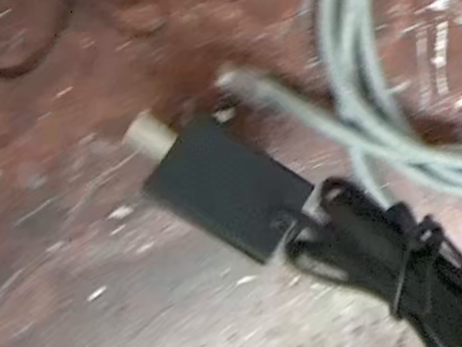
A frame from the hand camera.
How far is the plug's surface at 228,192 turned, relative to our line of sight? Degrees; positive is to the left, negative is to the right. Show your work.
Normal (right, down, forward): (0.03, -0.01, -1.00)
Result: -2

